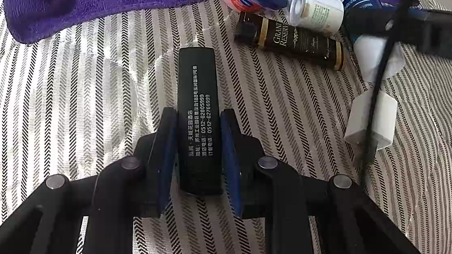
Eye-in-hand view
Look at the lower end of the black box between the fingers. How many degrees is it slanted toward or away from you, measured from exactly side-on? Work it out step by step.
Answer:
Ends: lower [199, 195]; upper [197, 47]
Axis, upper to lower (right, down, forward): [0.06, 0.97, -0.25]
Result: 17 degrees toward me
